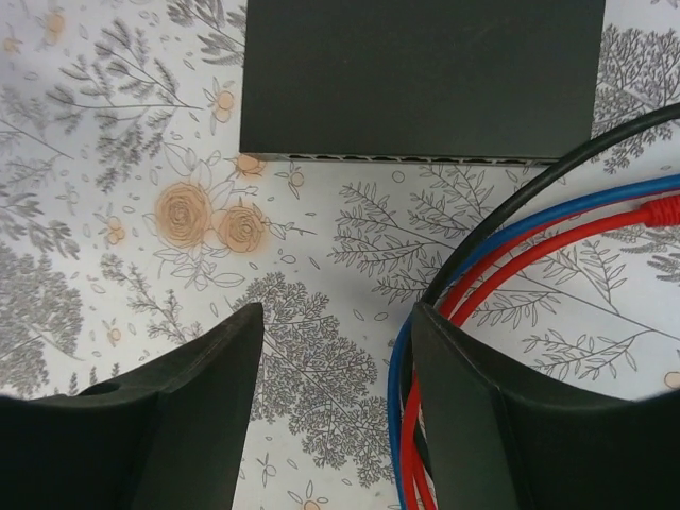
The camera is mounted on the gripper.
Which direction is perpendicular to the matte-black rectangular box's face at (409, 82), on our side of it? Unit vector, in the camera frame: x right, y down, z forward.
x=-0.28, y=0.05, z=-0.96
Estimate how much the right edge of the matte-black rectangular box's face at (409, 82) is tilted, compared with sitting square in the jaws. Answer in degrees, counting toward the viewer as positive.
16
